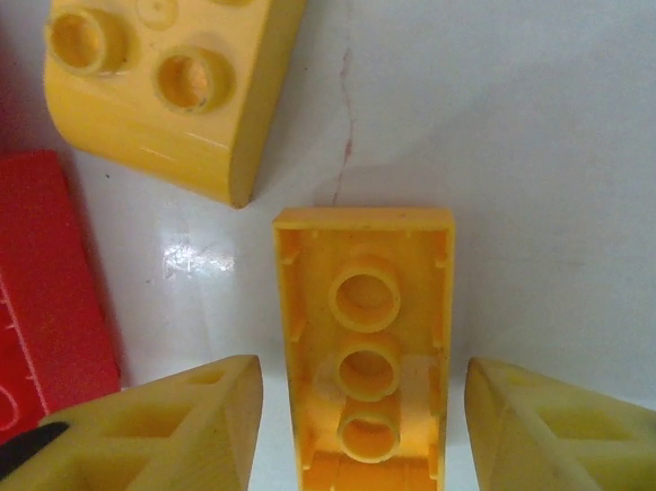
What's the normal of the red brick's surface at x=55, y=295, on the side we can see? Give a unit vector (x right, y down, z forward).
x=0.99, y=-0.02, z=-0.15
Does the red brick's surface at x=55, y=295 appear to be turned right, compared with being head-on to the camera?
Yep
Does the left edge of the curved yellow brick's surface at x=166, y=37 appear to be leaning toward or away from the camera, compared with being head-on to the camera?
Away from the camera
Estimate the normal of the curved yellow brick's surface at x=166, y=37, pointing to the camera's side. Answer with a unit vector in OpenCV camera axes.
x=-0.18, y=0.34, z=-0.92
